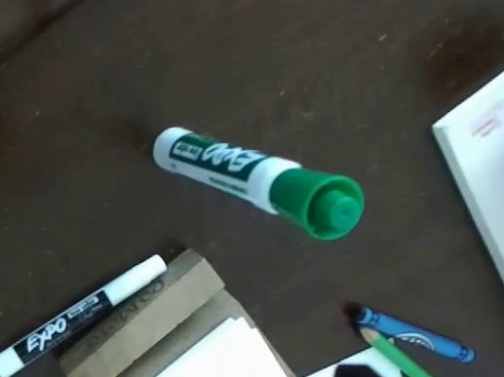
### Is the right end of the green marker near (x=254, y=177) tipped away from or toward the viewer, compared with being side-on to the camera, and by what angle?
toward by 59°

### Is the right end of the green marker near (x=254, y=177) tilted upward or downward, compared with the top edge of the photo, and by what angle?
down by 21°

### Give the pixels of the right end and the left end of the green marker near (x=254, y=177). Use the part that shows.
(x=361, y=218) and (x=156, y=139)

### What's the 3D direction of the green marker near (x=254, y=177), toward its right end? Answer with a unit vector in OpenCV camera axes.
(0.50, 0.23, -0.84)

